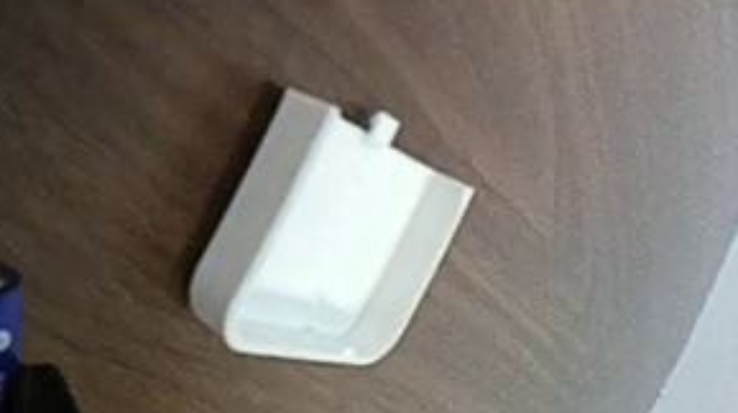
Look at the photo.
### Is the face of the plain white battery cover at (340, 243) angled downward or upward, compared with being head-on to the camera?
Down

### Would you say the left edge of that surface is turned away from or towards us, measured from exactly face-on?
Towards

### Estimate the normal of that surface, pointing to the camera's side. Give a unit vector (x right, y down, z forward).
[0.79, 0.35, -0.50]

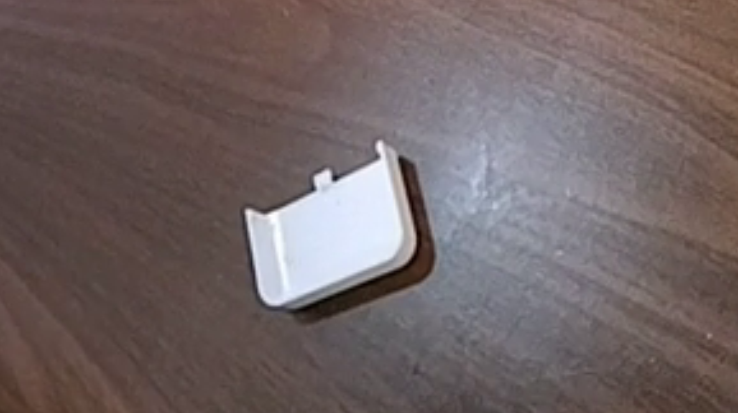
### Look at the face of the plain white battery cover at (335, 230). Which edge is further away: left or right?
Left

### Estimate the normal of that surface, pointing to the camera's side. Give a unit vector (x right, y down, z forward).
[-0.58, -0.38, -0.72]

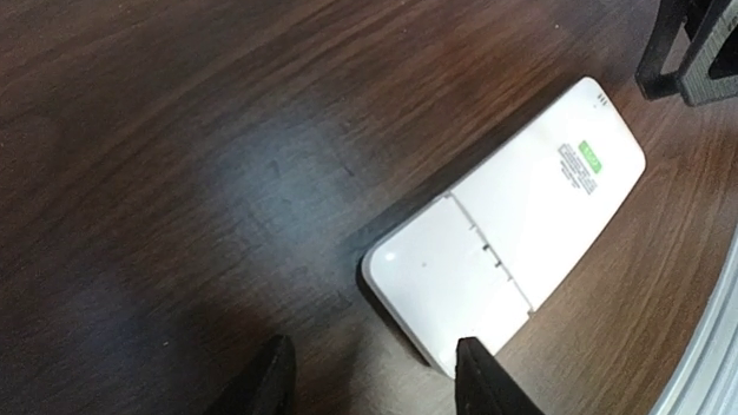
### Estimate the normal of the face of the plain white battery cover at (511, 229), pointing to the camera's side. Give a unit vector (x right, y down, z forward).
[0.23, -0.17, -0.96]

